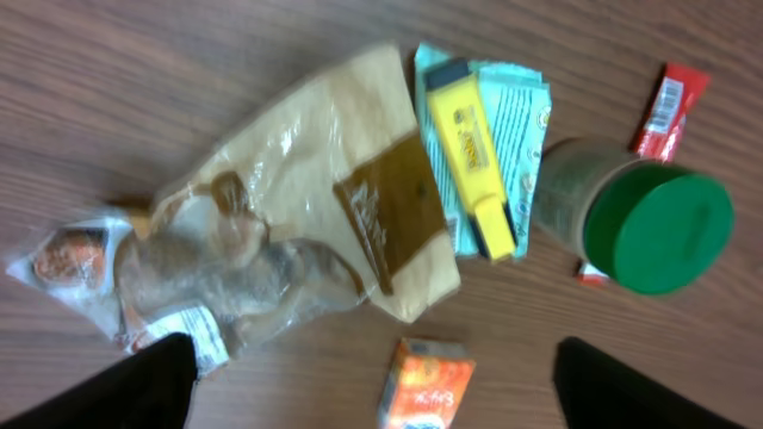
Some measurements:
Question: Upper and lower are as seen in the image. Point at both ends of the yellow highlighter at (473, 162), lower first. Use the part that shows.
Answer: (502, 259) and (443, 64)

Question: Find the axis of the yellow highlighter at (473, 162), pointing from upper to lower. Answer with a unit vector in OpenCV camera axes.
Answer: (0.37, 0.82, 0.43)

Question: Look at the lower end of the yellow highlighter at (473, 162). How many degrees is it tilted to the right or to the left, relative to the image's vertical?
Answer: 17° to the right

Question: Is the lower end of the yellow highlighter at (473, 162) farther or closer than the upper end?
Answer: Farther

